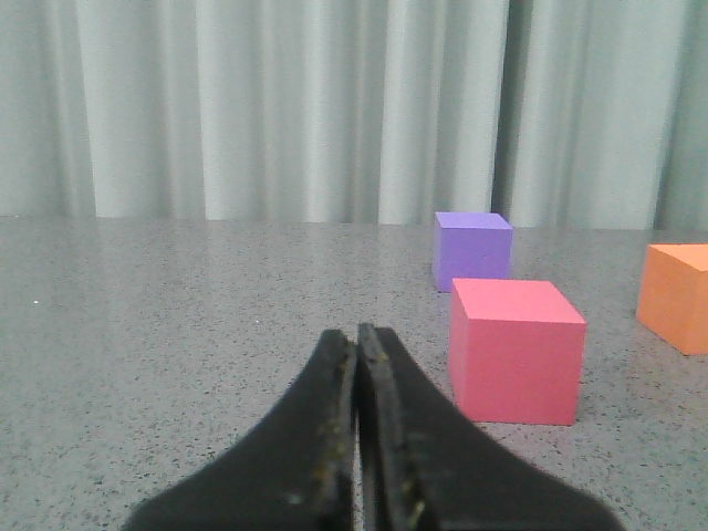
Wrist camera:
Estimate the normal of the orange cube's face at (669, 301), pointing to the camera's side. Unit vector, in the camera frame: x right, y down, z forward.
x=-1.00, y=0.03, z=-0.06
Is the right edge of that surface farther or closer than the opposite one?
closer
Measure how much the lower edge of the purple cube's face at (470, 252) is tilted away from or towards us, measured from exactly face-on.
18° away
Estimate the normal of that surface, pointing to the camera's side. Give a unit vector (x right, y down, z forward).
x=-0.06, y=0.33, z=-0.94
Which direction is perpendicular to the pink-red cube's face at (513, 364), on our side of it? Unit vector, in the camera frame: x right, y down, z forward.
x=-0.07, y=0.33, z=-0.94
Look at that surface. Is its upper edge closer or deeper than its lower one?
closer
